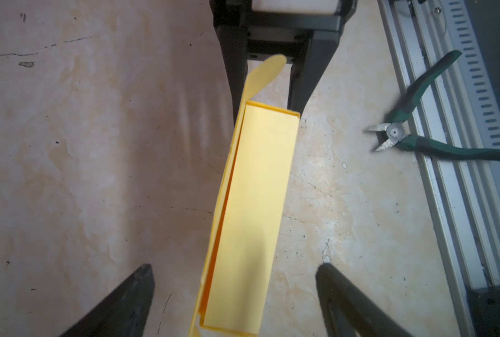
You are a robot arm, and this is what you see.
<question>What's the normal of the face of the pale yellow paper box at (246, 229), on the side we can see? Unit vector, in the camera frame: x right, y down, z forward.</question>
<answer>(0.11, 0.01, -0.99)</answer>
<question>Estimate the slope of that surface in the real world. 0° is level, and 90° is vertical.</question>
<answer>8°.</answer>
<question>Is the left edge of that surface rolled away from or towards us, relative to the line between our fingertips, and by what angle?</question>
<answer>2° towards us.</answer>
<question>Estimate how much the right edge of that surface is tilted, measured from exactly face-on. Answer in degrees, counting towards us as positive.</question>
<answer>-6</answer>
